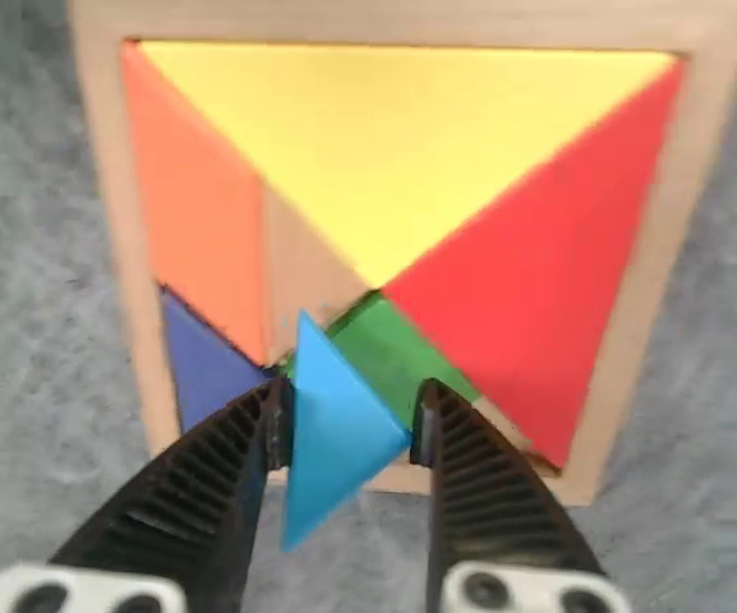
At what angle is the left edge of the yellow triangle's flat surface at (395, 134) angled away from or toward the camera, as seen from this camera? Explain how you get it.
Normal (right, down, forward): x=-0.01, y=0.47, z=-0.88
Result: toward by 2°
